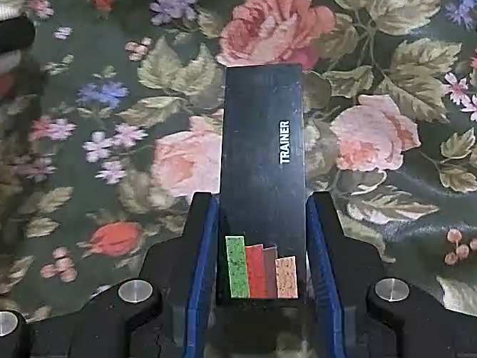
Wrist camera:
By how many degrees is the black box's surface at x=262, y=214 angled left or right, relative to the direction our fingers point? 5° left
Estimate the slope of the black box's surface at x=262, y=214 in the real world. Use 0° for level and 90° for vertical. 9°
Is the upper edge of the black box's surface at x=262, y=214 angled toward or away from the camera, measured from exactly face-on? Away from the camera
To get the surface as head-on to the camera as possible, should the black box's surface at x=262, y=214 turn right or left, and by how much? Turn it 2° right
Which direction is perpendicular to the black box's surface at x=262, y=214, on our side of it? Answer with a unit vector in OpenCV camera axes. x=-0.09, y=-0.33, z=-0.94
